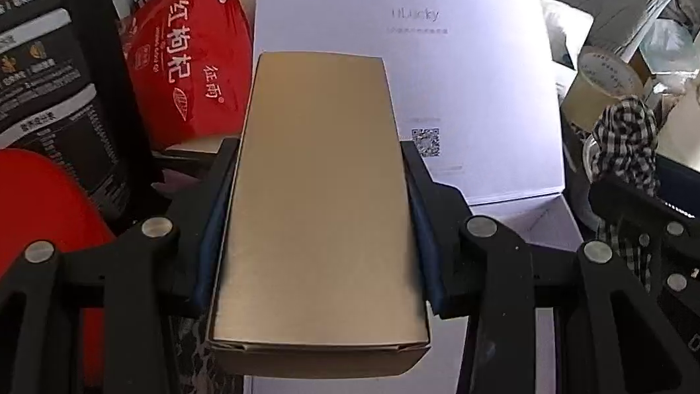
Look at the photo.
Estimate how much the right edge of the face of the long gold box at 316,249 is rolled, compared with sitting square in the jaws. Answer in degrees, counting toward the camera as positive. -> 0
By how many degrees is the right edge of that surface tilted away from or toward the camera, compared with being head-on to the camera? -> 1° away from the camera
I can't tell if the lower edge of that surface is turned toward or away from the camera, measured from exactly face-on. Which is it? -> Toward the camera
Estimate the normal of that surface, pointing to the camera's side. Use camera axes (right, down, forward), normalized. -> (0.08, -0.59, -0.80)
